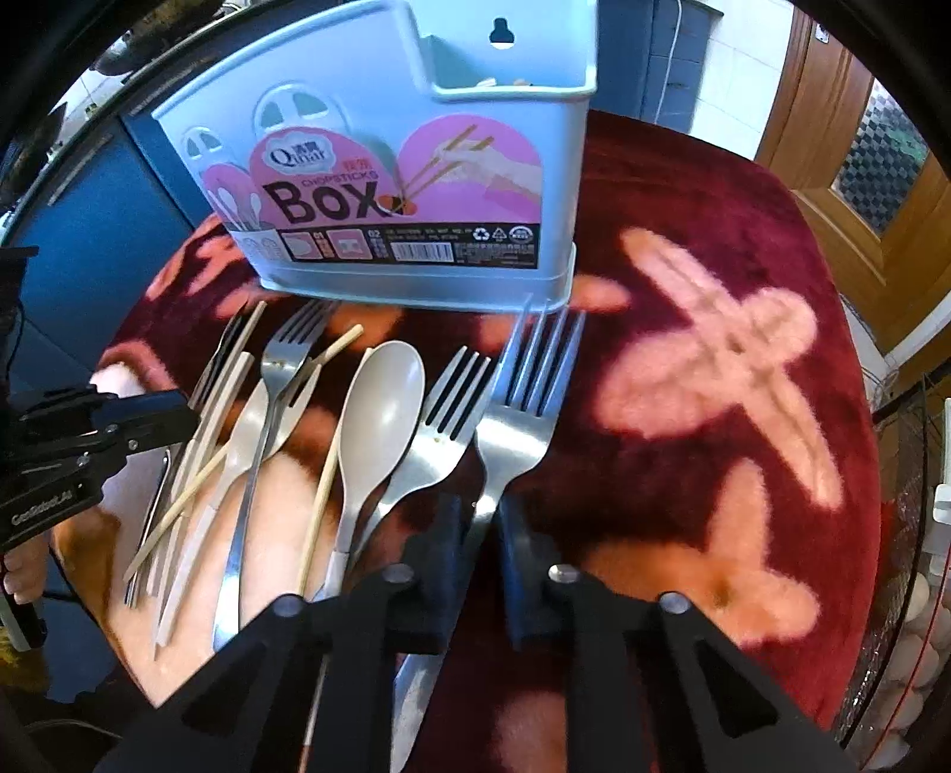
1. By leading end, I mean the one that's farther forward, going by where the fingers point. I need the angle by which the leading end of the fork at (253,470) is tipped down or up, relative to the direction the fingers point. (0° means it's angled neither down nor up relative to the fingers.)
60 degrees up
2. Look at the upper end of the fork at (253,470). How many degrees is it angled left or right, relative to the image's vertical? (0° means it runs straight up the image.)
14 degrees right
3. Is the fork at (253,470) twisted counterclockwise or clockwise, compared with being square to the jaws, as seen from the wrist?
clockwise
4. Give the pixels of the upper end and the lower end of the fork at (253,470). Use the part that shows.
(314,292) and (227,654)
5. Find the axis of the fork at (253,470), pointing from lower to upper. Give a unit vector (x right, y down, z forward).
[0.21, -0.92, 0.32]
